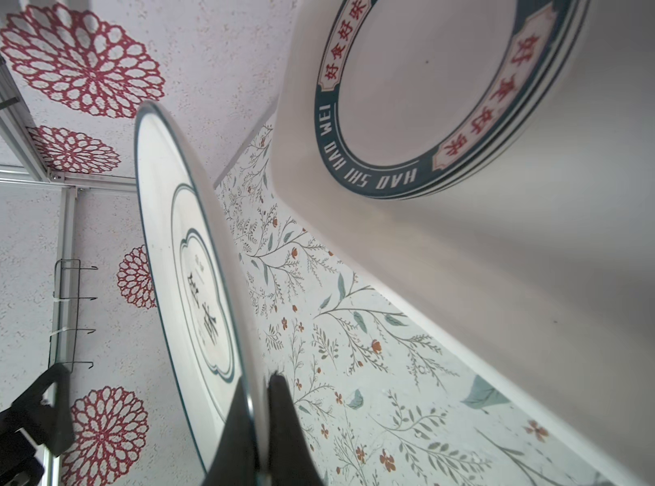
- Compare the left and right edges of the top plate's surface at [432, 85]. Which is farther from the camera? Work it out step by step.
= Normal (right, down, forward): x=-0.80, y=-0.01, z=-0.61
Result: the left edge
